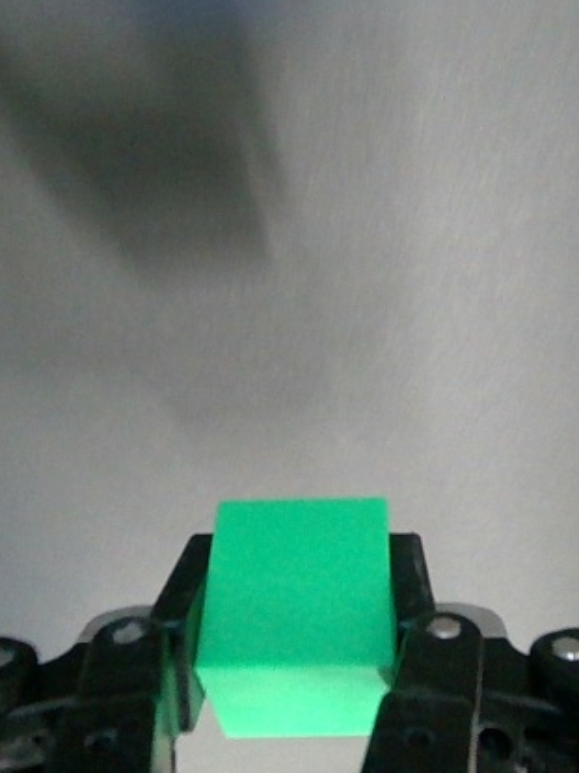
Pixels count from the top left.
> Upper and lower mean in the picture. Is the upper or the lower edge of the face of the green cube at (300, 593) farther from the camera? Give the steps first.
Normal (right, down, forward): x=-0.03, y=-0.67, z=-0.74
Result: Upper
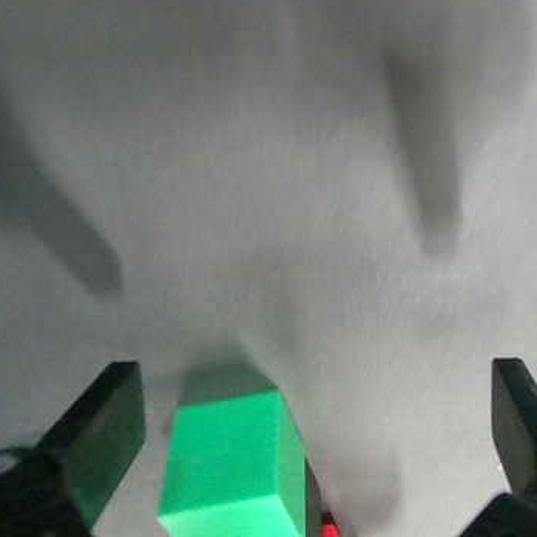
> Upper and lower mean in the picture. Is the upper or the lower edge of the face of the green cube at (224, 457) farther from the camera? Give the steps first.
Normal (right, down, forward): x=-0.25, y=-0.70, z=-0.67
Result: Upper
